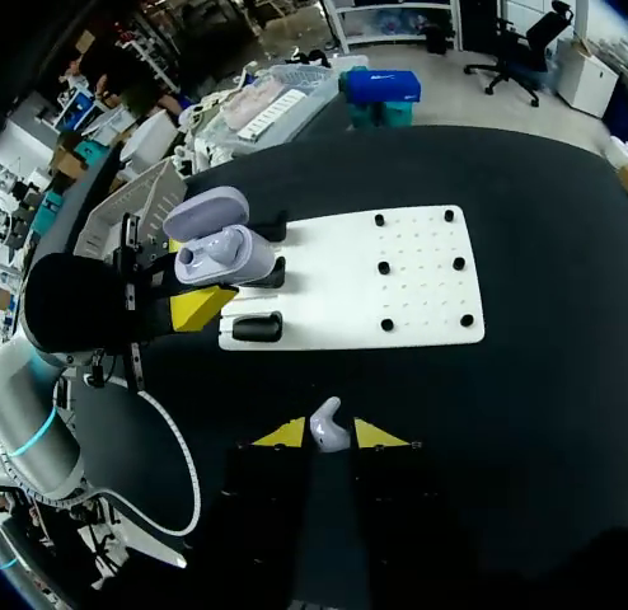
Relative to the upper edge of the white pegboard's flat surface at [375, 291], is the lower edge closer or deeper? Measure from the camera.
Closer.
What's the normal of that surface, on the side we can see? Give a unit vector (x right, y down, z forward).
[-0.31, -0.27, -0.91]
